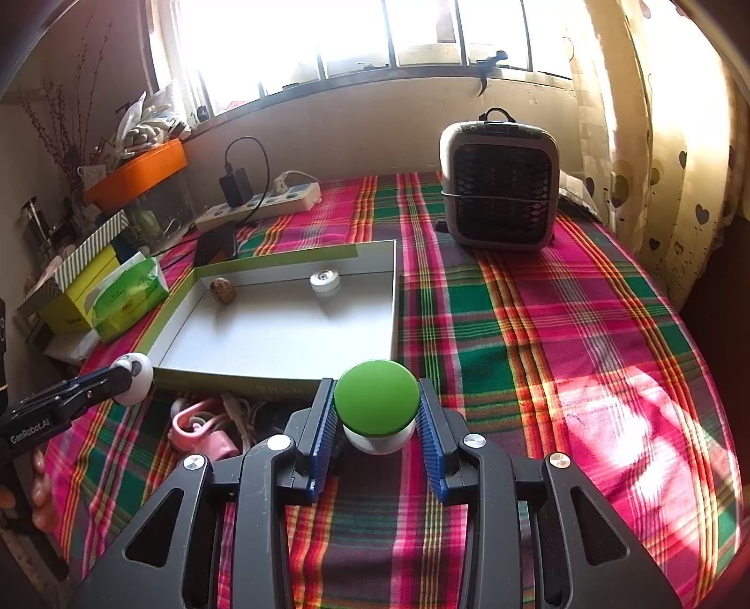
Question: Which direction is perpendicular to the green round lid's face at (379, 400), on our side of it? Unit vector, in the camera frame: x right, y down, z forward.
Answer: x=-0.08, y=-0.66, z=-0.75

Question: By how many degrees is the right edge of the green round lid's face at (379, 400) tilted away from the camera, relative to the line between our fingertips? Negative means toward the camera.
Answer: -5

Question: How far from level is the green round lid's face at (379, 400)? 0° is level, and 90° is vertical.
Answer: 7°.

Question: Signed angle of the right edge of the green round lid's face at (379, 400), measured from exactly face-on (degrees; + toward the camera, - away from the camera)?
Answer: 4

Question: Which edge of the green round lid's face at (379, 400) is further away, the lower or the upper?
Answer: Upper.

